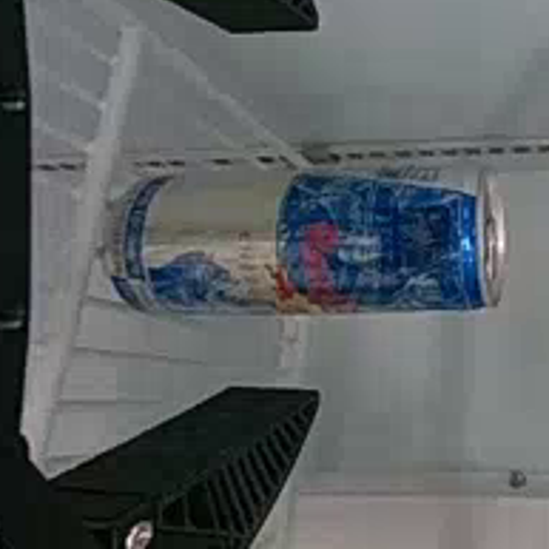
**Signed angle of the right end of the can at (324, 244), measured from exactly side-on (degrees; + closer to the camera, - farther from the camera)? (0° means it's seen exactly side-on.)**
25

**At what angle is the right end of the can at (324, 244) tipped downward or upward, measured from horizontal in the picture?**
Upward by 1 deg

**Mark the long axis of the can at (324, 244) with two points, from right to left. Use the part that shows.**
(504, 240) and (107, 248)

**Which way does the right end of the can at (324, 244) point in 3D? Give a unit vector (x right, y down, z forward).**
x=0.89, y=0.00, z=-0.46

